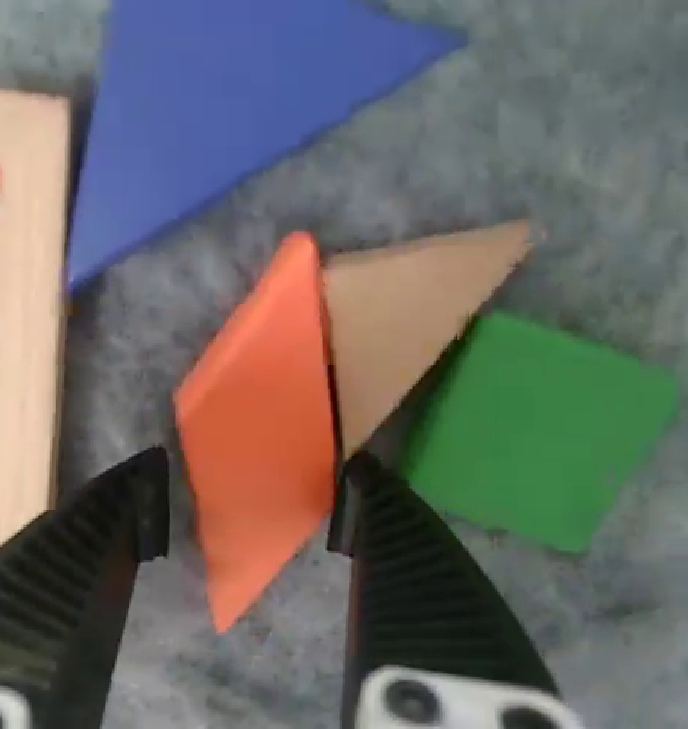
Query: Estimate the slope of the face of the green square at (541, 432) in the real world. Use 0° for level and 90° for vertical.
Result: 3°
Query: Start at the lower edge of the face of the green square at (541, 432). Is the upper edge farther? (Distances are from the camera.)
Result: no
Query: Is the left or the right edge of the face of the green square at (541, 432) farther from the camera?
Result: right
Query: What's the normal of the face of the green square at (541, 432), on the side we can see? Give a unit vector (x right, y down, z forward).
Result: [0.18, 0.32, -0.93]
